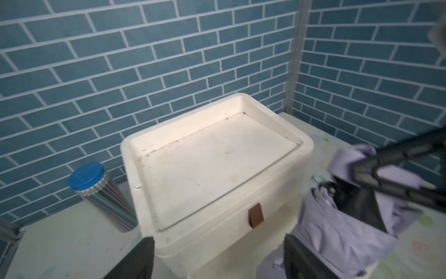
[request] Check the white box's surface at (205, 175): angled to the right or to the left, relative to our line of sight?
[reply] to the left
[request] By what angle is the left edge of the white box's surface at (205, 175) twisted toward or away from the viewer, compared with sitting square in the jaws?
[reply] away from the viewer by 7°
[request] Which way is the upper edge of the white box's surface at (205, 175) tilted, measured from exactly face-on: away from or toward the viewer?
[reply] away from the viewer
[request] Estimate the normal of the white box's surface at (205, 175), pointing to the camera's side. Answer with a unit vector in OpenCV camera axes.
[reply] x=-0.10, y=-0.80, z=-0.59
